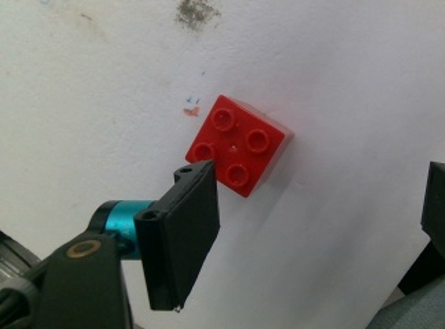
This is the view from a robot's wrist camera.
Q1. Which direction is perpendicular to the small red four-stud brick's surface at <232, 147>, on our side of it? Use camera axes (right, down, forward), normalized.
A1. x=-0.32, y=0.06, z=-0.95

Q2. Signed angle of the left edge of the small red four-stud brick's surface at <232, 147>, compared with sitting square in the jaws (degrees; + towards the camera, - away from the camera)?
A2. -6

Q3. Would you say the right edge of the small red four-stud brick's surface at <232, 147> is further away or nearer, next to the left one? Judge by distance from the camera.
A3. nearer

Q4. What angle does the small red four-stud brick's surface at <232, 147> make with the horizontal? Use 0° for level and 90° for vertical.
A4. 2°

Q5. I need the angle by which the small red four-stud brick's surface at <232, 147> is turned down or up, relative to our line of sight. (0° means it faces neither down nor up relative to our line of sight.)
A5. 0°

